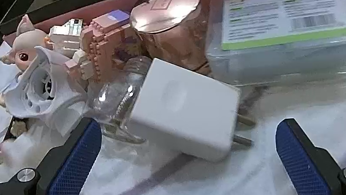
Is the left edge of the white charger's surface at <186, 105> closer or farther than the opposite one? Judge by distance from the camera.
closer
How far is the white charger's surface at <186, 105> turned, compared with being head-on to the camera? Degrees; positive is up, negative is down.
27
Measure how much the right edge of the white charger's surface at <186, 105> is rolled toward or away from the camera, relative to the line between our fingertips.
away from the camera by 19 degrees
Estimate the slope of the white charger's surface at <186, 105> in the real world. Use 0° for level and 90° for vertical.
37 degrees
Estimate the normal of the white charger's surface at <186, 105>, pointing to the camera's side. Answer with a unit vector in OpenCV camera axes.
x=0.28, y=-0.45, z=-0.85
